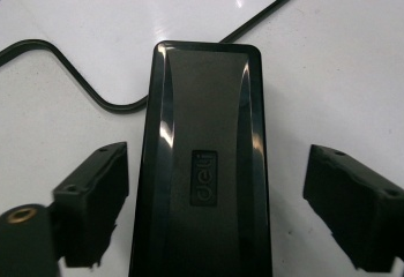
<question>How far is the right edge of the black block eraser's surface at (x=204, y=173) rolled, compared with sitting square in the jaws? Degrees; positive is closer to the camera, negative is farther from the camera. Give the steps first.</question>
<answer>Normal (right, down, forward): [0.02, -0.34, -0.94]
Line between the fingertips: [1.00, 0.01, 0.05]
Result: 2</answer>
